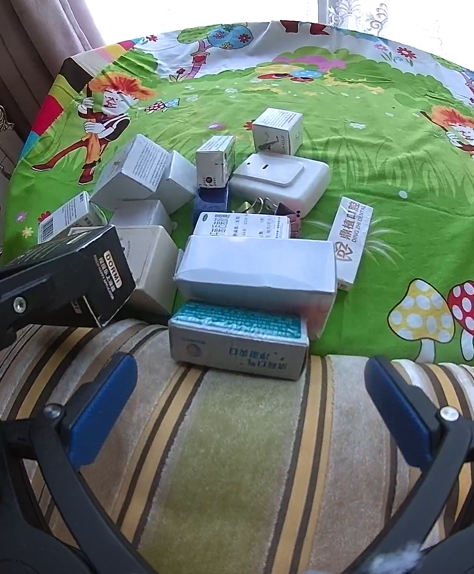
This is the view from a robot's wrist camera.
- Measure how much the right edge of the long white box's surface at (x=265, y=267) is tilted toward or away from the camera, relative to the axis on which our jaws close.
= 6 degrees toward
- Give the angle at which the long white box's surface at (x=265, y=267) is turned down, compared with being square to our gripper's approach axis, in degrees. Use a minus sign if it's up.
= -42
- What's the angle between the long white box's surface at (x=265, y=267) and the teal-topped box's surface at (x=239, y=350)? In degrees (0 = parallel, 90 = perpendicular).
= 44 degrees
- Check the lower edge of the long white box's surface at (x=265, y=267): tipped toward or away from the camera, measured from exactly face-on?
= toward
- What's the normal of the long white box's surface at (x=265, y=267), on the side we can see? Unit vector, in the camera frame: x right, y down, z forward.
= (-0.14, -0.42, -0.90)
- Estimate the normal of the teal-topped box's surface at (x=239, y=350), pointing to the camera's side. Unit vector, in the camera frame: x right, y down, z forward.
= (-0.18, 0.33, -0.93)
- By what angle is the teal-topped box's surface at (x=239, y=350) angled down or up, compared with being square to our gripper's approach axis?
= 2 degrees down
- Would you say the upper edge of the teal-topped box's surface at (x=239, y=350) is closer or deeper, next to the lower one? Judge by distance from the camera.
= closer
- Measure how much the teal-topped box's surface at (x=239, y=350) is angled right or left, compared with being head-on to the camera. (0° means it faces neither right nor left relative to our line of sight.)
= 12 degrees left
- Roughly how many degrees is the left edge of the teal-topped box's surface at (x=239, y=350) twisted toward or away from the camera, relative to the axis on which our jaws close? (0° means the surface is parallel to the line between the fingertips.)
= 8 degrees away
